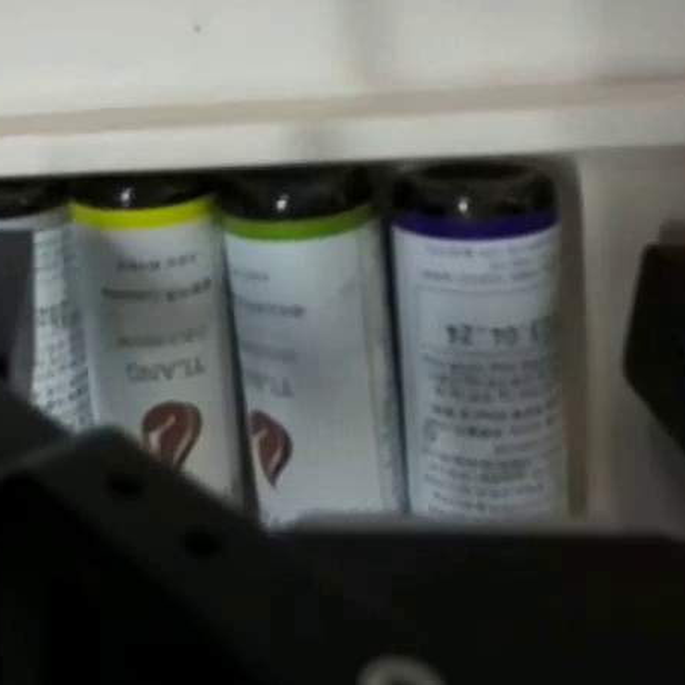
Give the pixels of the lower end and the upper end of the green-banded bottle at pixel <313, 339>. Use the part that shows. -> <334, 518> and <292, 170>
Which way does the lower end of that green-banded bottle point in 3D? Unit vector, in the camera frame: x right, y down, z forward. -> (0.09, 0.93, 0.35)
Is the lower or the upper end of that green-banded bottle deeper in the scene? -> lower
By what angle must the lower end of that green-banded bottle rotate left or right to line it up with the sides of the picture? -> turn it left by 7°
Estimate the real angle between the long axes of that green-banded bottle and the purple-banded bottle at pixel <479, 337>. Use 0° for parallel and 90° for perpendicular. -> 2°
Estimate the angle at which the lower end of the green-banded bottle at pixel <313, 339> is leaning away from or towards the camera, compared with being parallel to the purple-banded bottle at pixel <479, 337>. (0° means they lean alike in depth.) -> 0°
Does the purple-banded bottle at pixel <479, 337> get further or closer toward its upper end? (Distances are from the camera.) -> closer
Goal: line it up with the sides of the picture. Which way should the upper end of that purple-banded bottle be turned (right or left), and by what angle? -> turn it right by 3°
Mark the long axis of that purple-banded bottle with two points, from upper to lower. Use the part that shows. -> <469, 162> and <489, 523>
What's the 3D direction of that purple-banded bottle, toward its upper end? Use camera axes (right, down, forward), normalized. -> (-0.06, -0.94, -0.35)
